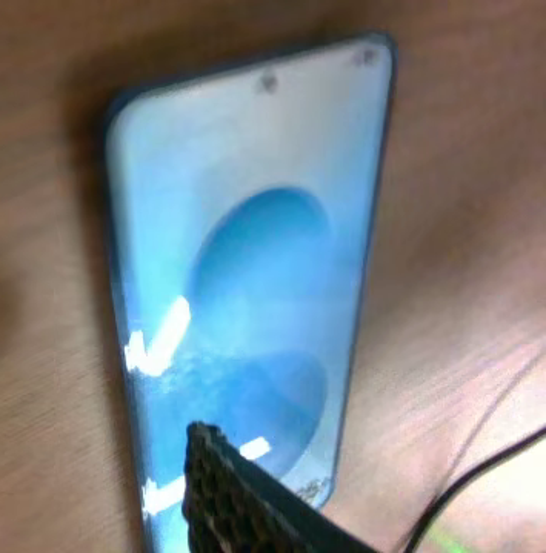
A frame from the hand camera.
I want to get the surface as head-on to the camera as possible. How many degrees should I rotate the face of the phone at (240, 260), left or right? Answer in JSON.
{"turn": "left", "degrees": 45}

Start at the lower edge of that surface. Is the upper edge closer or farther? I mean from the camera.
closer

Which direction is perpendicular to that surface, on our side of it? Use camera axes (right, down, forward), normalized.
(0.71, 0.34, -0.62)

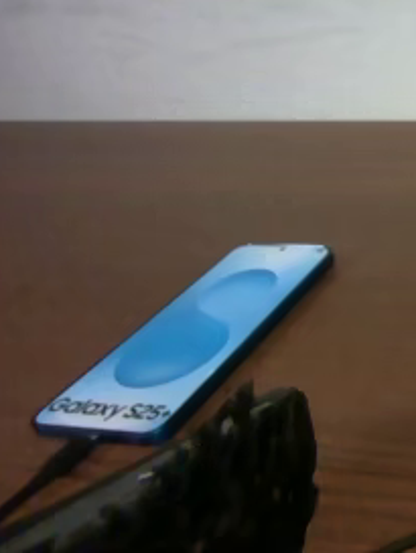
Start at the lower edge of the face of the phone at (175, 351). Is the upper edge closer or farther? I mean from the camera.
farther

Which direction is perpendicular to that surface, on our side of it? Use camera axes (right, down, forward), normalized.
(-0.33, -0.82, -0.46)

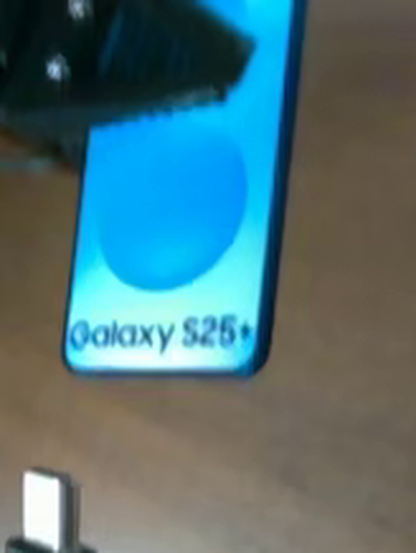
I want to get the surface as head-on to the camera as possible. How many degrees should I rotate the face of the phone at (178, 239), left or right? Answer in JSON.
{"turn": "right", "degrees": 30}

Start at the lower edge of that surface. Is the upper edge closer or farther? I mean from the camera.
farther

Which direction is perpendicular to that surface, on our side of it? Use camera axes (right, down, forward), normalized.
(-0.45, -0.23, -0.86)

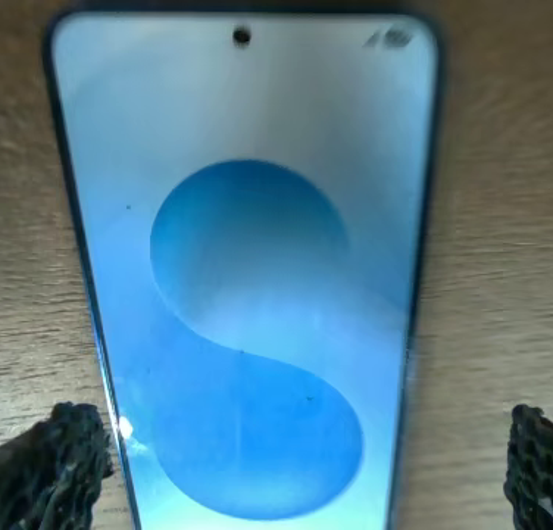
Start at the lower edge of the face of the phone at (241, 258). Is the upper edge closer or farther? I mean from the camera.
closer

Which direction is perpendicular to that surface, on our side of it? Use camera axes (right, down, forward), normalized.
(-0.05, 0.35, -0.94)

